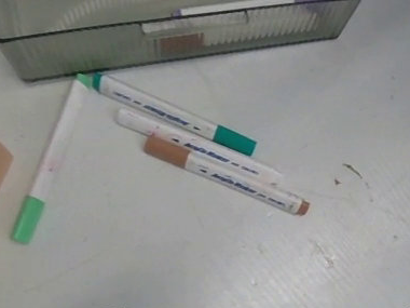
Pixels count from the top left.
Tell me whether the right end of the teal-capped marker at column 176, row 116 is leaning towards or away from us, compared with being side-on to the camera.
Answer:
towards
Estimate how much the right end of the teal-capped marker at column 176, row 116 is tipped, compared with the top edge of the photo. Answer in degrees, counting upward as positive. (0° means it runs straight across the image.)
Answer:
-23
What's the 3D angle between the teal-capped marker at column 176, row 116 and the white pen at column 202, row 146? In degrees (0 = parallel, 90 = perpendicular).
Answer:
1°
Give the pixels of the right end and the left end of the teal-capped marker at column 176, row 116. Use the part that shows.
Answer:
column 254, row 149 and column 91, row 80
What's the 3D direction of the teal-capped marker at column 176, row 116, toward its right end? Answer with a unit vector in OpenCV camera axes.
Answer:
(0.92, 0.37, -0.12)
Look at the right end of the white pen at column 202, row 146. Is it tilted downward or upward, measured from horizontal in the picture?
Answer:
down
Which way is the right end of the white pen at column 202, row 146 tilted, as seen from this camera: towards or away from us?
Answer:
towards
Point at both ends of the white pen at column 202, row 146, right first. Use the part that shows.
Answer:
column 280, row 179 and column 117, row 112
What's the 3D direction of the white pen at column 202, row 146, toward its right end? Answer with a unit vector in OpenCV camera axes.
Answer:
(0.92, 0.36, -0.13)
